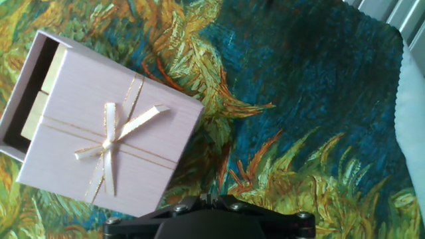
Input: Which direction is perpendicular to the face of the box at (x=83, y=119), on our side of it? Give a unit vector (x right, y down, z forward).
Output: [0.20, 0.24, -0.95]
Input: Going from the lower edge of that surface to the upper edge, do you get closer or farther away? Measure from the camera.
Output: Closer.
